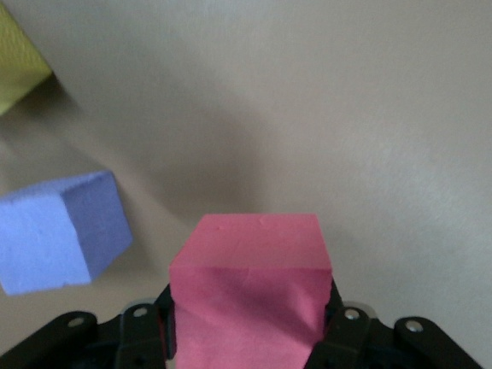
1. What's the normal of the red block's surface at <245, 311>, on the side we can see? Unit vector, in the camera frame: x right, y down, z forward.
(-0.10, 0.24, -0.97)
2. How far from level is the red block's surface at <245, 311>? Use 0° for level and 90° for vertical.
3 degrees
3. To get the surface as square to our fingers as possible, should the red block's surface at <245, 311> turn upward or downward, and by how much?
Turn it upward by 6 degrees
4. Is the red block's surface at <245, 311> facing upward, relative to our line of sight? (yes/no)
No
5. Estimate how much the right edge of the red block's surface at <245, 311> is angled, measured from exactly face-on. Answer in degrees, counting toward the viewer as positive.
7
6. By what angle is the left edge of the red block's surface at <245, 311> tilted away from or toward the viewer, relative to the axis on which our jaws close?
Away from the viewer by 1 degree
